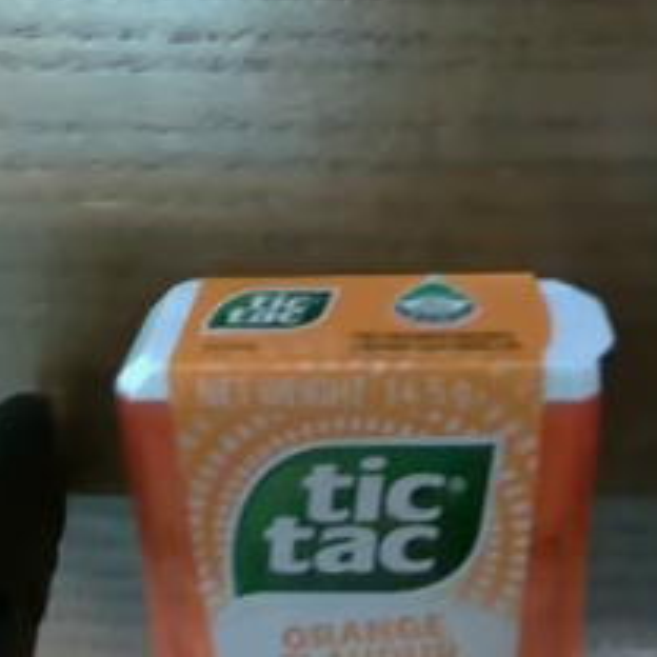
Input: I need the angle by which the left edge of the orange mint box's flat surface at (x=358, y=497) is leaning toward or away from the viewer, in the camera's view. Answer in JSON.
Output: {"direction": "away", "degrees": 1}
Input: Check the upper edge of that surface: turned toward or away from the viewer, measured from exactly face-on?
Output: toward
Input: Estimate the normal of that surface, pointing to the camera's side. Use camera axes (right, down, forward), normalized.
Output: (-0.05, 0.49, -0.87)
